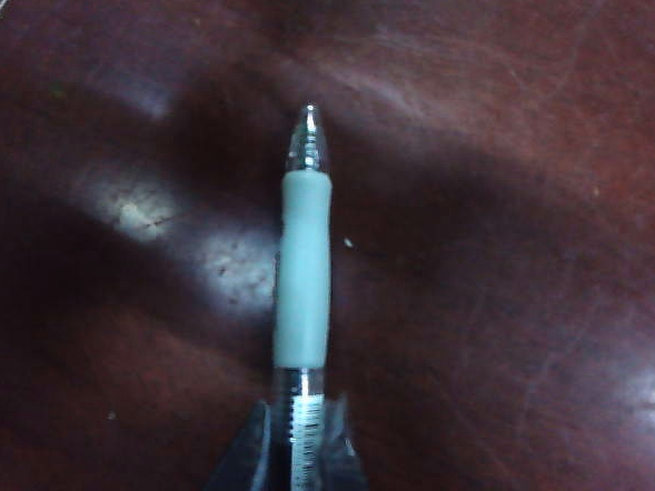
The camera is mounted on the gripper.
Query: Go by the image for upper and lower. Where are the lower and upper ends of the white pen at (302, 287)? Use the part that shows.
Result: (295, 490) and (308, 104)
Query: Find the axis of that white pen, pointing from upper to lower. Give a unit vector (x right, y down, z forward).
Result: x=-0.02, y=0.99, z=-0.16
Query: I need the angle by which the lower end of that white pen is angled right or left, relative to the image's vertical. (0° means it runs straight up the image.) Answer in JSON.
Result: {"direction": "left", "degrees": 2}
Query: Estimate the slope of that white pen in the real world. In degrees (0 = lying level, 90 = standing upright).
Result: 0 deg
